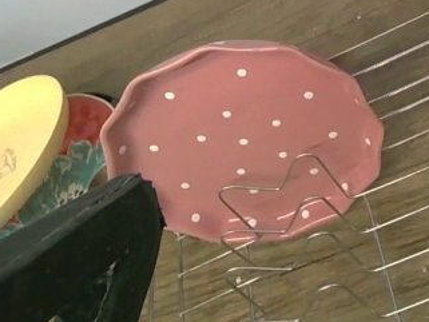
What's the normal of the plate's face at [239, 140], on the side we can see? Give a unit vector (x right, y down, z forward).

x=-0.08, y=0.71, z=-0.70

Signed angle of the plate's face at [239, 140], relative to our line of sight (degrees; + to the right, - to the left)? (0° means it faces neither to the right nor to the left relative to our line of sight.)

-4

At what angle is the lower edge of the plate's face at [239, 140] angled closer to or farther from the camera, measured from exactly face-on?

Farther from the camera by 44°

